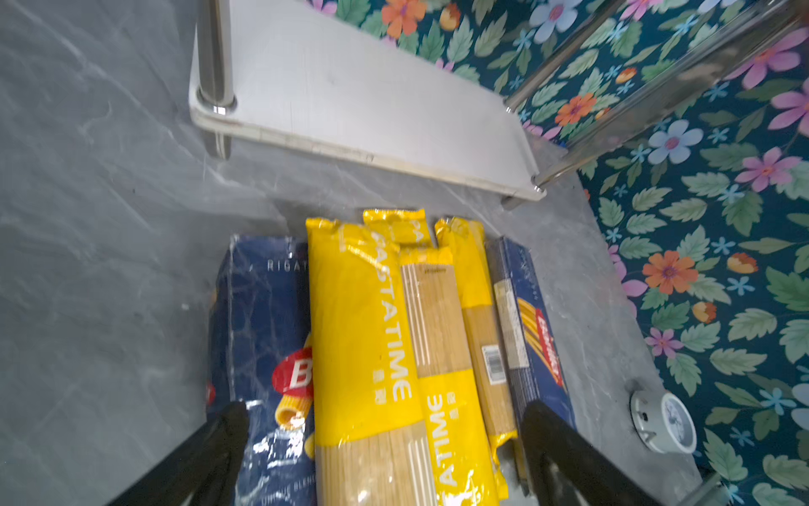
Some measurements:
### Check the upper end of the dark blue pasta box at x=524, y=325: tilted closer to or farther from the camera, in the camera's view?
farther

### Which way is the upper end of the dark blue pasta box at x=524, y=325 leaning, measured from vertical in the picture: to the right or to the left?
left

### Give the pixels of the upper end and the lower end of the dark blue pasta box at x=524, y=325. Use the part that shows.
x=503, y=236 and x=550, y=432

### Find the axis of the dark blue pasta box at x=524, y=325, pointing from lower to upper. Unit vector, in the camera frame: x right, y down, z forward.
x=-0.07, y=-0.88, z=0.46

